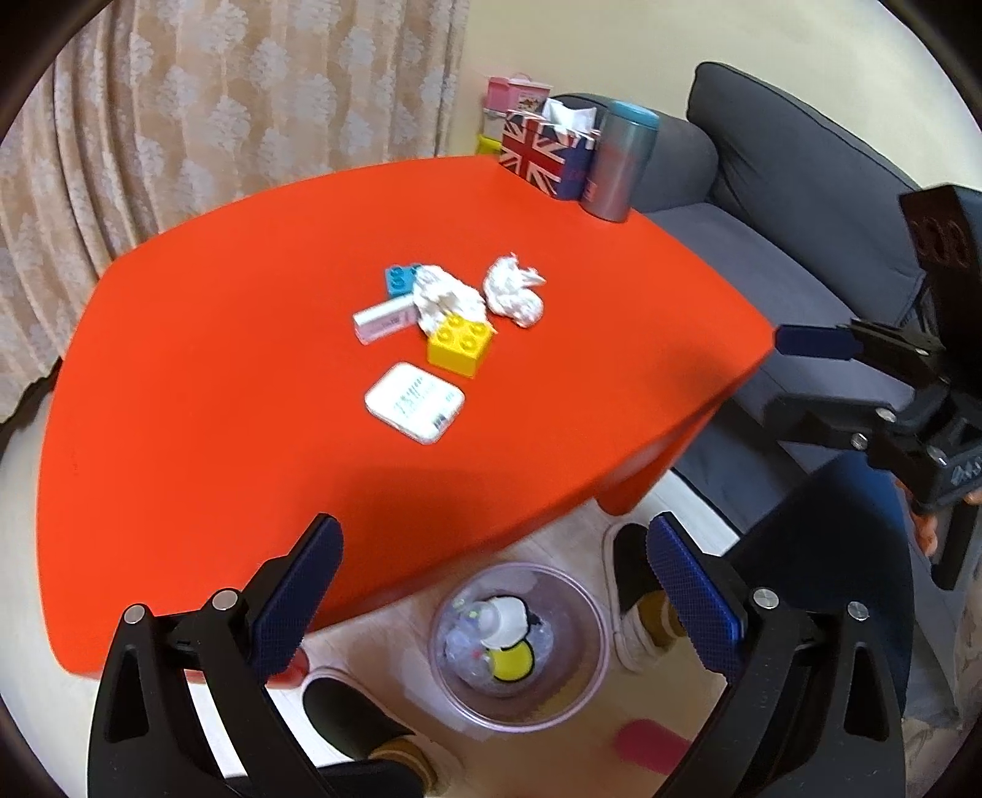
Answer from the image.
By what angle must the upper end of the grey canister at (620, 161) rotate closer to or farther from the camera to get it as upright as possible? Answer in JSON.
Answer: {"turn": "closer", "degrees": 1}
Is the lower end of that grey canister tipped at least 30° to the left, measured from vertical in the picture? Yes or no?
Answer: No
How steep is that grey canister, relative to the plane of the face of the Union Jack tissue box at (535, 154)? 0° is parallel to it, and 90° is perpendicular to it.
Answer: 3°
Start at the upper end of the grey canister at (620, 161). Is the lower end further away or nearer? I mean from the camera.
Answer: Further away
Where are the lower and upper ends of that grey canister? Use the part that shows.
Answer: (599, 217) and (639, 106)
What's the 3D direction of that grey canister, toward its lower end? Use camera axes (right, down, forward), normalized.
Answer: [-0.16, 0.61, 0.77]
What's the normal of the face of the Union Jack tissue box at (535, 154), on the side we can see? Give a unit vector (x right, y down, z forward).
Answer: [-0.88, 0.31, -0.36]
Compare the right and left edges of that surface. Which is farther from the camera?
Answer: The left edge
